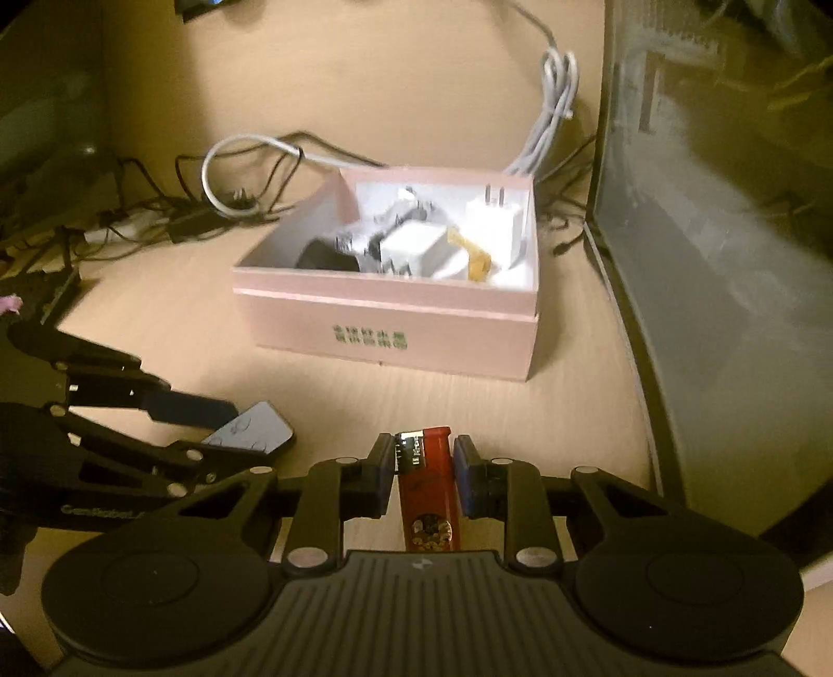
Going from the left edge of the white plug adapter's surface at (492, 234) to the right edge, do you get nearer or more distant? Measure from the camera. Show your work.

Normal (right, down, forward): [-0.46, 0.51, -0.73]
Result: nearer

